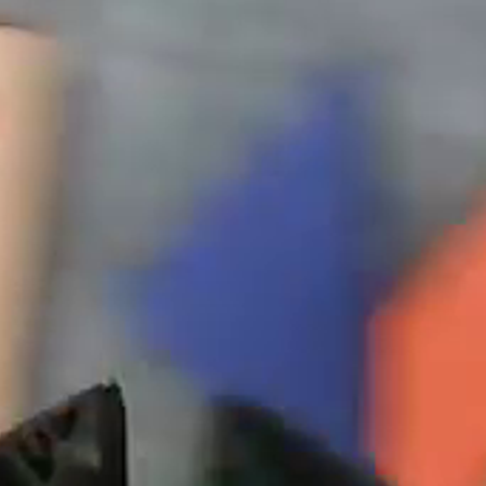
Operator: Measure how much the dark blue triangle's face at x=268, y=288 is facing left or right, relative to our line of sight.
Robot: 6° right
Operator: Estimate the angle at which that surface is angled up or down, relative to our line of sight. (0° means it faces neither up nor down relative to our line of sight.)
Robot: 5° up
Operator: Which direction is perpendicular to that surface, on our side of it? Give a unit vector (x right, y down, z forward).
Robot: x=0.09, y=-0.12, z=-0.99
